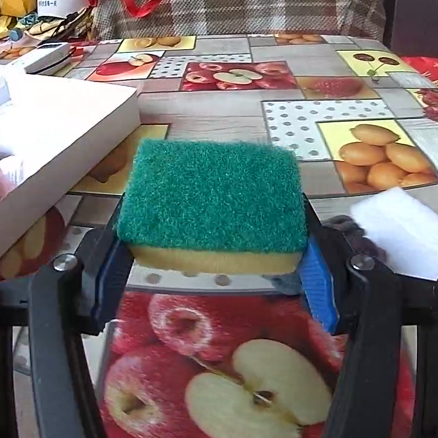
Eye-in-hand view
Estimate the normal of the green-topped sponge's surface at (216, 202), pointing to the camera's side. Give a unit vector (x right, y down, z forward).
x=-0.01, y=-0.43, z=-0.90
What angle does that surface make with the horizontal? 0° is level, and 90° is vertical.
19°.
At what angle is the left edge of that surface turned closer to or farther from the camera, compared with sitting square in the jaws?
Farther from the camera by 1°.
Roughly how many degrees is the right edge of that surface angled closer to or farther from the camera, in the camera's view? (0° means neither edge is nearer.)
Closer to the camera by 1°.
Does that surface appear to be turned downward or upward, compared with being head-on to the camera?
Upward.
